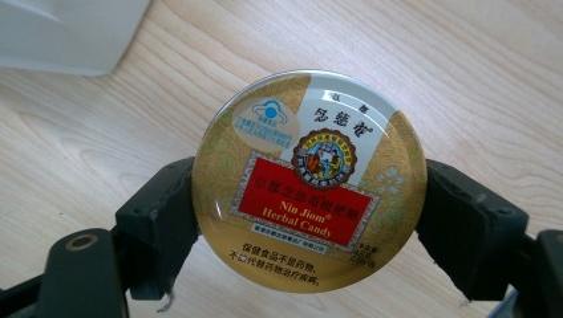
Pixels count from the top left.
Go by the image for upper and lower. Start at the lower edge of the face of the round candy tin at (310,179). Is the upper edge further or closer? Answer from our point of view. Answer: closer
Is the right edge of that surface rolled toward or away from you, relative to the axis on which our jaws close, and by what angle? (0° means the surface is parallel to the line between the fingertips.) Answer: 1° away from me
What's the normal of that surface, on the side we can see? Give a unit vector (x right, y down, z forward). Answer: x=0.03, y=0.25, z=-0.97
